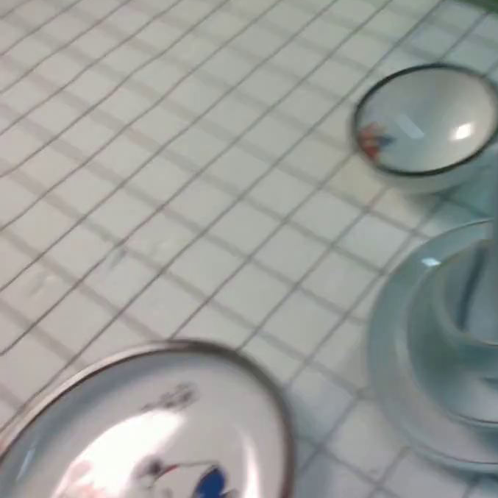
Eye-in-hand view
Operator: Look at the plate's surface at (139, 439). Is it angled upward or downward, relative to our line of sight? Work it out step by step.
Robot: Normal (right, down, forward): [-0.34, -0.51, -0.79]
Result: Upward
